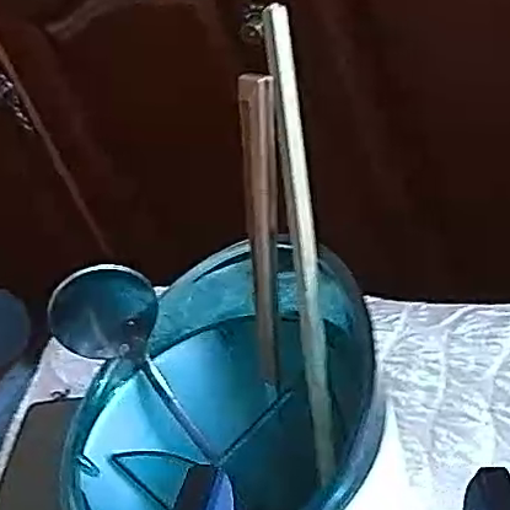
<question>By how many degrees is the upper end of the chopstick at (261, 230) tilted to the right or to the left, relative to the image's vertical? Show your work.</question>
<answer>Ends: upper (256, 74); lower (269, 386)
Result: 2 deg left</answer>
